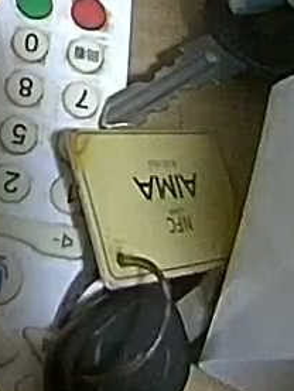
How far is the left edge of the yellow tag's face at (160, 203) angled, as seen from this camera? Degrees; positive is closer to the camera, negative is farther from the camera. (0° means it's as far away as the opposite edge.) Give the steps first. Normal (right, down, forward): (0.59, -0.30, -0.75)
Result: 39
